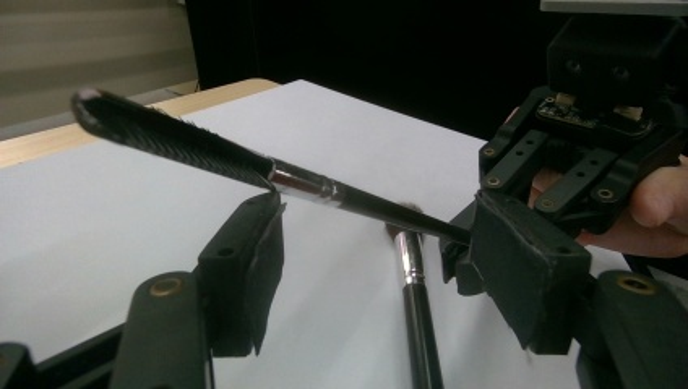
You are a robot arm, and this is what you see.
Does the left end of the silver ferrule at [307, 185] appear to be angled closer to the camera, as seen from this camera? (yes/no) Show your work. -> Ends: left [270, 174]; right [344, 196]
Axis, right to left (right, down, forward): (-0.67, -0.21, -0.71)
Result: Yes
